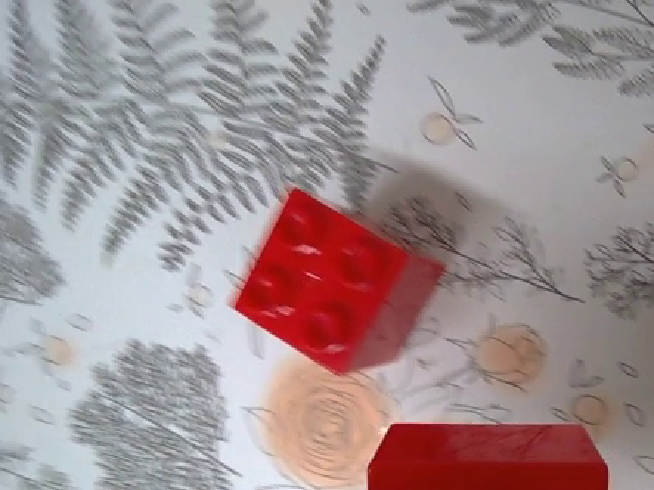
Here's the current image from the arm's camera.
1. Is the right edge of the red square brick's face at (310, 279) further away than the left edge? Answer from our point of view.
No.
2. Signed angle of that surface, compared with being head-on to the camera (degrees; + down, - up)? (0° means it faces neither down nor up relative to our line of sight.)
-3
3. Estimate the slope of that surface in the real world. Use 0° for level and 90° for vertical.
1 degree.
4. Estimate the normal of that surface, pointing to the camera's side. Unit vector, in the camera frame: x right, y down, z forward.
(-0.43, -0.11, -0.89)
